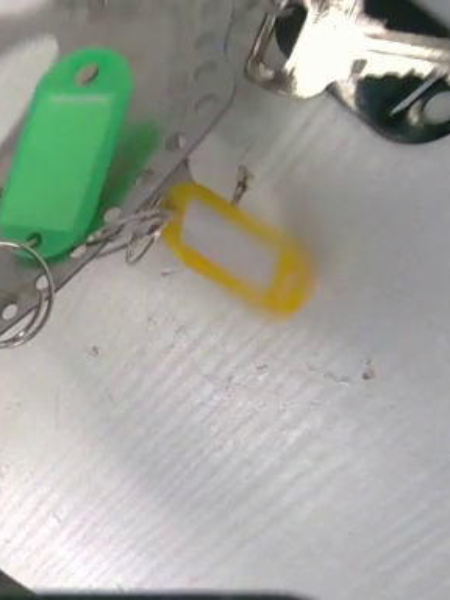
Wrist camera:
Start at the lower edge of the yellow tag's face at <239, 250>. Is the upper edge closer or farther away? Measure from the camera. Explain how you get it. Normal (right, down, forward): x=-0.20, y=0.22, z=-0.95
Result: Closer
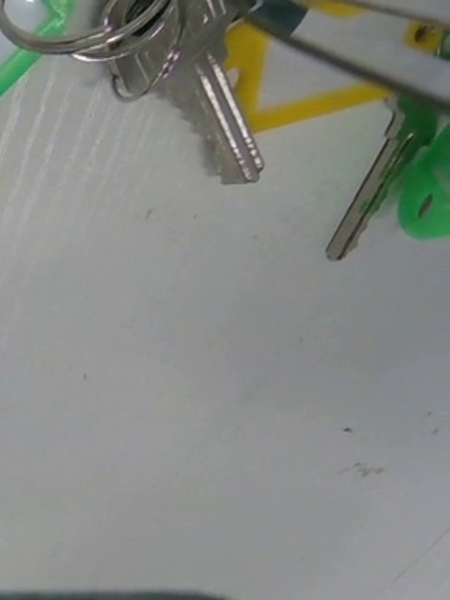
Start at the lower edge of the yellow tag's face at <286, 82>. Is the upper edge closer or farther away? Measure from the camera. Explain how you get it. Normal (right, down, forward): x=0.68, y=0.47, z=-0.57
Result: Closer
